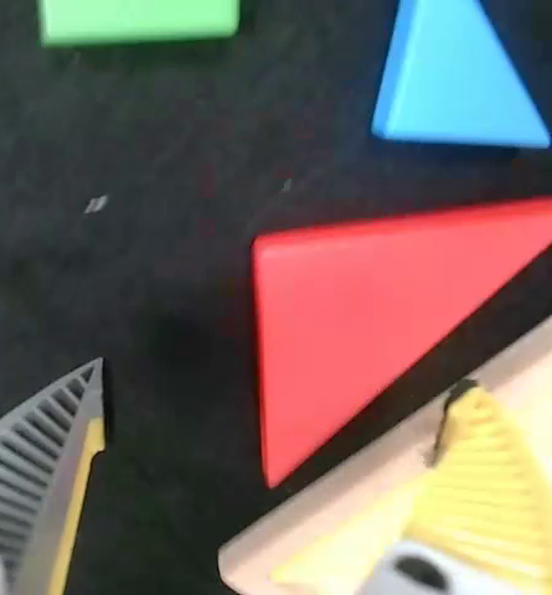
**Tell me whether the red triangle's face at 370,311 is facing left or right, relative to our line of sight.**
Right.

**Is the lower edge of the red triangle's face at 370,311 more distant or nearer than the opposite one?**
More distant.

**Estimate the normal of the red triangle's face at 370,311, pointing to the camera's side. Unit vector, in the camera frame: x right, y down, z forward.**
[0.22, 0.43, -0.88]

